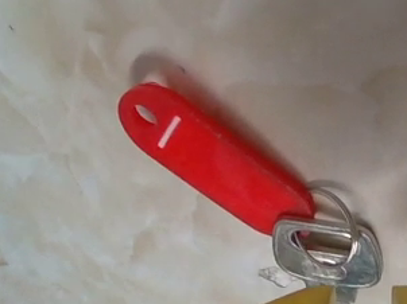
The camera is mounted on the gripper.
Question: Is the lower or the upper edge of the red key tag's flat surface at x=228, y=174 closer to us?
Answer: Upper

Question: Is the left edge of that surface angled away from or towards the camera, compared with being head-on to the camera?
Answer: Away

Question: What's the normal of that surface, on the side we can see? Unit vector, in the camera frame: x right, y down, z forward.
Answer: x=-0.47, y=0.59, z=-0.65

